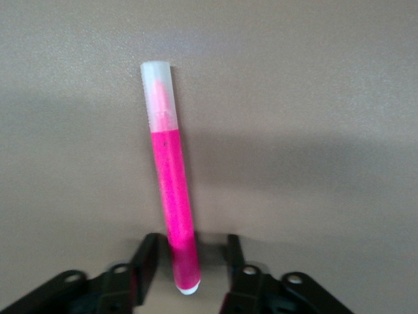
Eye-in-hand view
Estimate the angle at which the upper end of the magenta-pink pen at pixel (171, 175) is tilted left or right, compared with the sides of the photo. 9 degrees left
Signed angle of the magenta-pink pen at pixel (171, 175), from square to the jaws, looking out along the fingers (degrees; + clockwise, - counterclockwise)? -7
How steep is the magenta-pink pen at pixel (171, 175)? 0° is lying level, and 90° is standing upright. 1 degree
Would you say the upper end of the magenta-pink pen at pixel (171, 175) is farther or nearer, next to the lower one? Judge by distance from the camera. nearer
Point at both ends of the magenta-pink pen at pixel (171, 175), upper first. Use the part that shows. (153, 61) and (191, 293)
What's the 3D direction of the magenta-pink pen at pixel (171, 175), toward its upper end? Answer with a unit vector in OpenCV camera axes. x=-0.14, y=-0.98, z=-0.13
